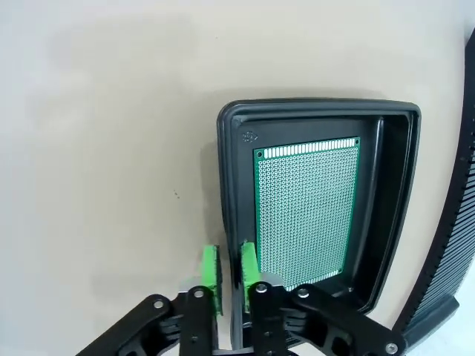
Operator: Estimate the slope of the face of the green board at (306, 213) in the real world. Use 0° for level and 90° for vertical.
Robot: 1°
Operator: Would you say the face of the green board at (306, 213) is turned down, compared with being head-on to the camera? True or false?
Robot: true
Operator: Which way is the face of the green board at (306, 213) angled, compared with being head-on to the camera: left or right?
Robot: right
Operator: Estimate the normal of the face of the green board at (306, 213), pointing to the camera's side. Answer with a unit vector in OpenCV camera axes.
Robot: x=0.32, y=0.32, z=-0.89
